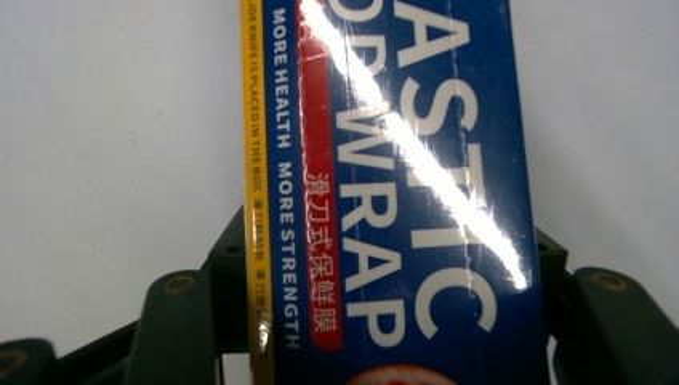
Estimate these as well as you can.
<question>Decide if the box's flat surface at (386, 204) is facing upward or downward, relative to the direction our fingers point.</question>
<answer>upward</answer>
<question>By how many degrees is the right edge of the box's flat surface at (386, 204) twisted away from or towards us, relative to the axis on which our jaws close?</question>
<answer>3 degrees towards us</answer>
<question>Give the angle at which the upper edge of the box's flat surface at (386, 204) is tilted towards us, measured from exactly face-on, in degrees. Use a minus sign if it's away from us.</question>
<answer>-3</answer>
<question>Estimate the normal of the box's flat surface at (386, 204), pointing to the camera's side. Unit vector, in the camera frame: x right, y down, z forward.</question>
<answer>[-0.04, -0.09, -1.00]</answer>
